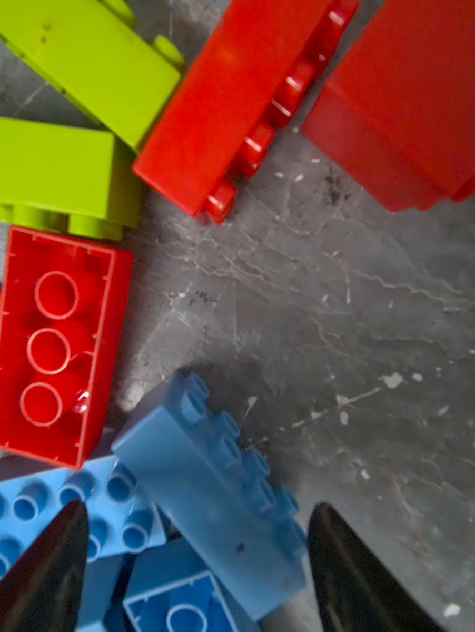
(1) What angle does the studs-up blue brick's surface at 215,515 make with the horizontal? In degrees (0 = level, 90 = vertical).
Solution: 2°
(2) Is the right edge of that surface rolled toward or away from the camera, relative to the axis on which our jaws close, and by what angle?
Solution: 4° toward
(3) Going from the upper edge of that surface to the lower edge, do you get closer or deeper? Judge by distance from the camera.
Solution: deeper
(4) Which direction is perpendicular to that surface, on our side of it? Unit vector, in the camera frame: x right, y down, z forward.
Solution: [0.04, 0.14, -0.99]
